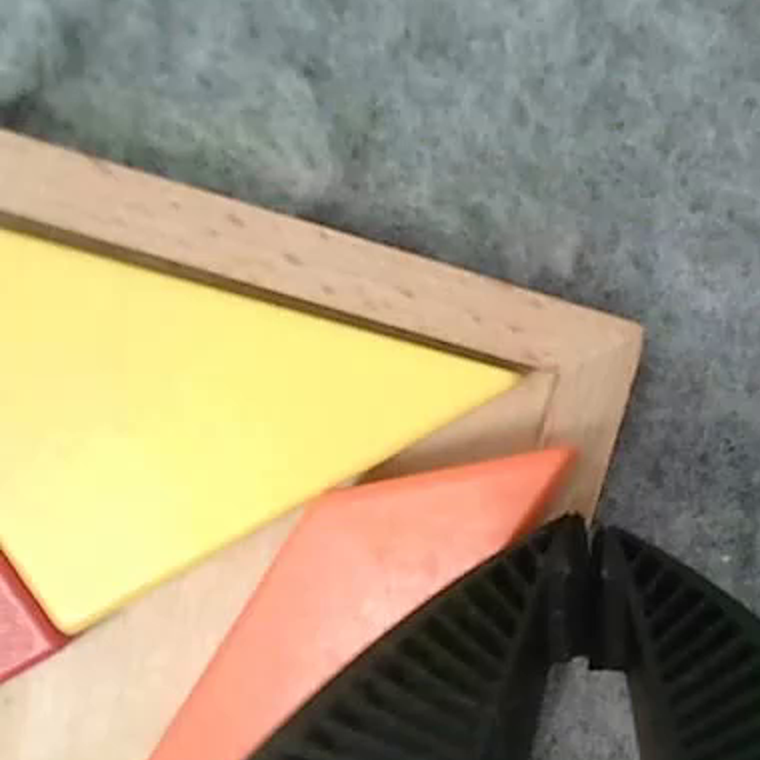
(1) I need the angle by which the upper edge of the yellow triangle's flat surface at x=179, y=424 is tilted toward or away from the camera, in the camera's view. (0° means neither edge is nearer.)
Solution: 6 deg toward the camera
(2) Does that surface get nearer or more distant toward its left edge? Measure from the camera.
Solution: More distant
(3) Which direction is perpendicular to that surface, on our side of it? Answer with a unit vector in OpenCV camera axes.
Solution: x=-0.22, y=0.05, z=-0.97
